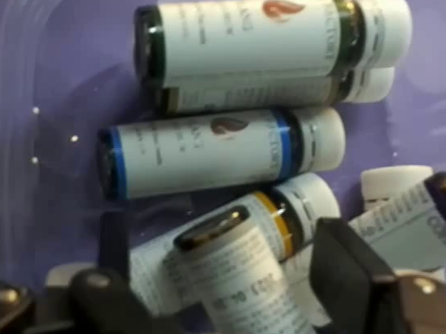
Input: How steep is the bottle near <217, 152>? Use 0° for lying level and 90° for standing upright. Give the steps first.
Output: Ends: left <98, 164>; right <345, 138>
Axis, right to left (right, down, forward): (-0.96, 0.10, -0.25)
Up: (0.25, -0.10, -0.96)
Result: 1 degree
